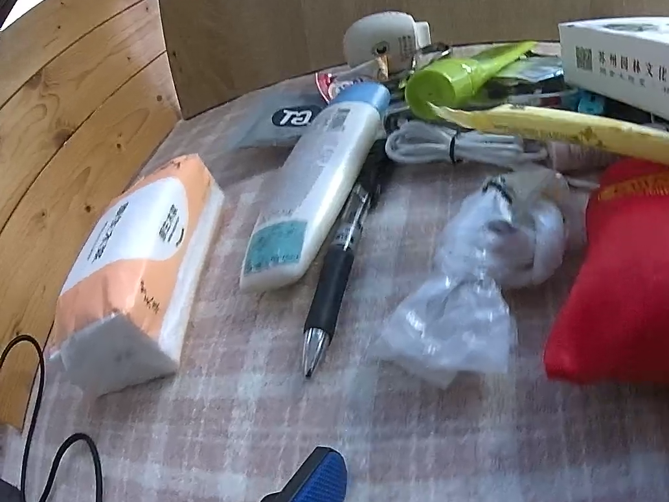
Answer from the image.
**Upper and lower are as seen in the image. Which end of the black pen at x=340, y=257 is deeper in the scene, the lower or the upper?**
Upper

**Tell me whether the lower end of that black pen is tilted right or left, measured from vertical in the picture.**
Left

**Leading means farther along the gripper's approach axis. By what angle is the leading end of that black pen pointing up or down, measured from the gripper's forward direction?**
44 degrees up

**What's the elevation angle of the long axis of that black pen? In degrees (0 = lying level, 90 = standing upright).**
0 degrees

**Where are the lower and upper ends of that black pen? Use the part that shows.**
x=307, y=377 and x=385, y=141

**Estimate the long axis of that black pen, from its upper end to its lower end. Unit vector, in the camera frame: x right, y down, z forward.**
(-0.26, 0.74, -0.62)

